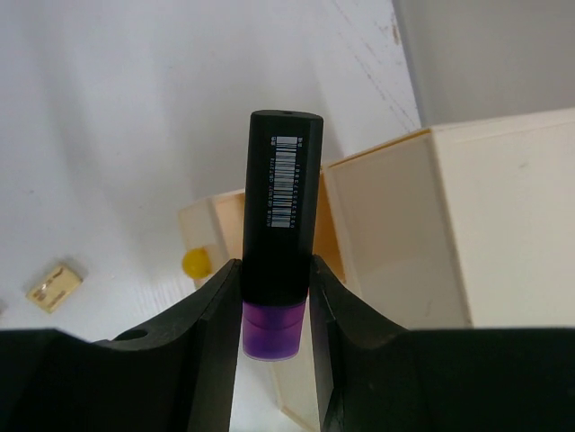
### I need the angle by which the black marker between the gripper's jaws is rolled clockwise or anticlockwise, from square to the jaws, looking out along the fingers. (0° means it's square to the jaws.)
6° clockwise

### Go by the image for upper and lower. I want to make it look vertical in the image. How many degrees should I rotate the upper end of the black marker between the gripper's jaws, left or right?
turn it 4° left

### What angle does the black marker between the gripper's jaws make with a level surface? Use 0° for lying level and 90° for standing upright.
25°

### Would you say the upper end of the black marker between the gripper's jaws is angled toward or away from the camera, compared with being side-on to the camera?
toward

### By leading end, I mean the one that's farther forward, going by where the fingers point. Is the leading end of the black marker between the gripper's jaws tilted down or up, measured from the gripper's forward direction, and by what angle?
60° up

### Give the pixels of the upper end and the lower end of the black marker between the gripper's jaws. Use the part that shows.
(287, 111) and (270, 360)

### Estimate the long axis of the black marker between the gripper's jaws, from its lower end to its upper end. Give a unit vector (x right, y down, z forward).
x=0.07, y=-0.94, z=-0.34

